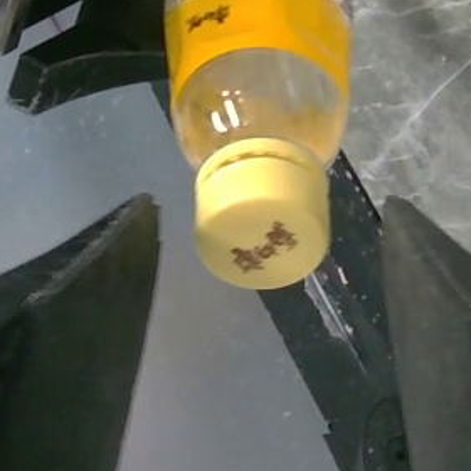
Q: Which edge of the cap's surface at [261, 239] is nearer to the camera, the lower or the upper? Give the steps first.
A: Normal (right, down, forward): x=-0.06, y=0.64, z=-0.76
Result: upper
